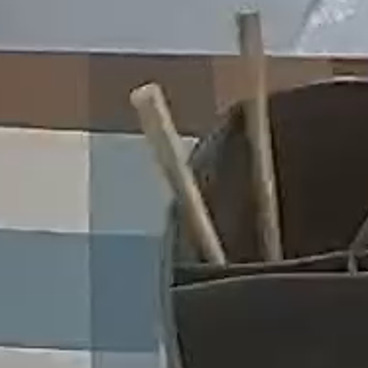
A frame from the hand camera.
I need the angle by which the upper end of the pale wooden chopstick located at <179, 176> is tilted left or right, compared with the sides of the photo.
Left by 23°
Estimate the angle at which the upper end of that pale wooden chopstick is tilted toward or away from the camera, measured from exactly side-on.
Toward the camera by 42°
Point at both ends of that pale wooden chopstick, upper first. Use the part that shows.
<140, 85> and <219, 267>
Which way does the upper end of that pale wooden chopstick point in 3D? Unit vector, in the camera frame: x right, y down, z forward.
[-0.29, -0.68, -0.67]
